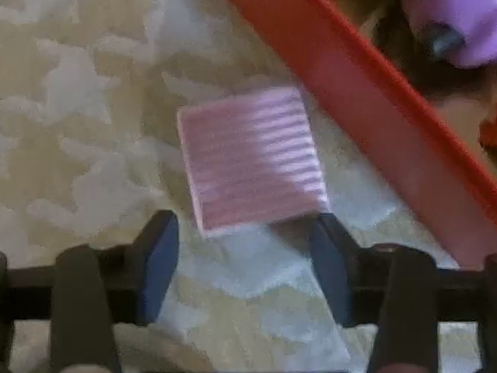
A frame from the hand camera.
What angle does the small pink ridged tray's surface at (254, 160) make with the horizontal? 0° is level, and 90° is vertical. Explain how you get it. Normal (right, down, forward): x=-0.03, y=-0.07, z=-1.00
Up: x=-0.09, y=-0.15, z=-0.99
Result: 5°
